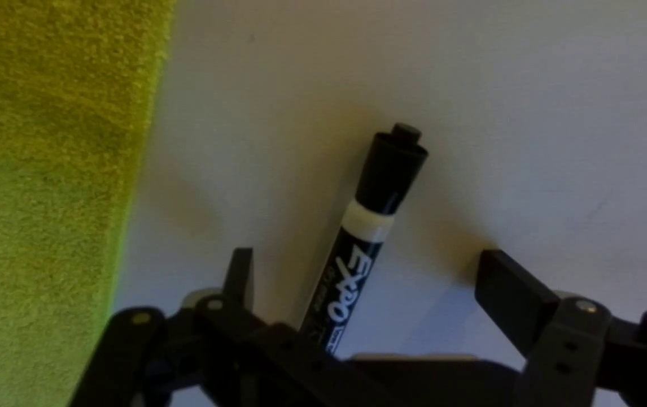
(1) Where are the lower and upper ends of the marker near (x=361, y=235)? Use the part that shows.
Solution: (x=314, y=345) and (x=408, y=125)
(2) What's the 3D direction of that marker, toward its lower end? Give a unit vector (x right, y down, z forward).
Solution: x=-0.31, y=0.85, z=0.42
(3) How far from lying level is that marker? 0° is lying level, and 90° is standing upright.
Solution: 0 degrees
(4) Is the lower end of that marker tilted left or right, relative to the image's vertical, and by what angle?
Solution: 23 degrees left
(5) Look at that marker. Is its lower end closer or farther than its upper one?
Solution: farther
